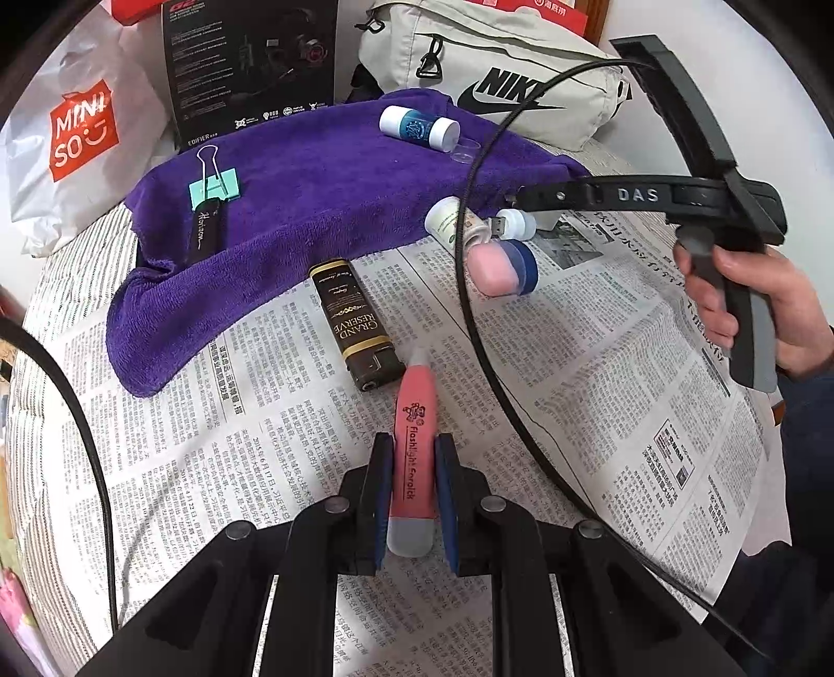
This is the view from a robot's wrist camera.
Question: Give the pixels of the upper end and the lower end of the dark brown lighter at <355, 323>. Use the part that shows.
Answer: <324, 260> and <386, 385>

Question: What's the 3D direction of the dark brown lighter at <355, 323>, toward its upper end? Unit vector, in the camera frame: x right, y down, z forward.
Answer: x=-0.46, y=-0.76, z=0.45

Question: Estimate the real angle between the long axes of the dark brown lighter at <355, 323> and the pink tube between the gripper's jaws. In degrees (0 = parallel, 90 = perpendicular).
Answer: 30°

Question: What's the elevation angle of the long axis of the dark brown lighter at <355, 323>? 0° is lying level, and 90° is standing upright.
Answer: 1°

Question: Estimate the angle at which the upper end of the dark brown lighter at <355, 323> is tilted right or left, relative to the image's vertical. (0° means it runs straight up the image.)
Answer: 26° left

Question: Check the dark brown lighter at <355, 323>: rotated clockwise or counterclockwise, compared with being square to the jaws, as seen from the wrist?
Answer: Counterclockwise

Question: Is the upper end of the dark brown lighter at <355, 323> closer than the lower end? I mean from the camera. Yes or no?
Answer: No

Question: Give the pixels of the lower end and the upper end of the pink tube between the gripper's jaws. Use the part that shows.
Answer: <410, 557> and <418, 348>

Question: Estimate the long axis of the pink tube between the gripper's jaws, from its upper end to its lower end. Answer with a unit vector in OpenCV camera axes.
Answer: x=-0.03, y=0.80, z=-0.59

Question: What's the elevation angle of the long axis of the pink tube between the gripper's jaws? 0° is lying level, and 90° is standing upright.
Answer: 1°

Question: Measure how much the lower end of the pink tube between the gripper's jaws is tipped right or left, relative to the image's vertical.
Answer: 2° left

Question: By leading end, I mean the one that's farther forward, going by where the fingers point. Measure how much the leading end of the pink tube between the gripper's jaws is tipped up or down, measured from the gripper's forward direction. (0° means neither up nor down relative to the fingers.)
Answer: 42° up

